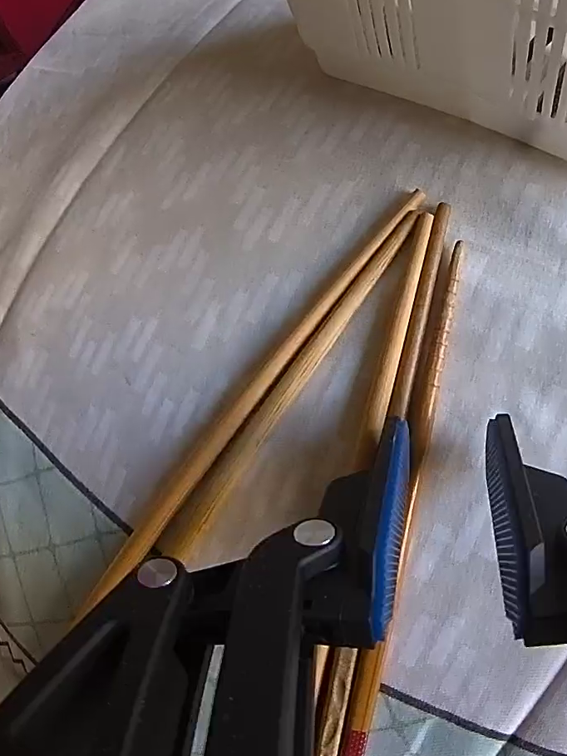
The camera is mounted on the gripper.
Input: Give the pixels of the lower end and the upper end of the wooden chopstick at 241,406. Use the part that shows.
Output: 81,626 and 422,192
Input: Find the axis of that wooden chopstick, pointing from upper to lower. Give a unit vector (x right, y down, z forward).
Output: [-0.63, 0.77, 0.08]
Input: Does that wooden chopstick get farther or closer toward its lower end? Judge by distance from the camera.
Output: farther
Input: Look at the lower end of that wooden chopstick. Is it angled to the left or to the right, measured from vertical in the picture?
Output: to the left
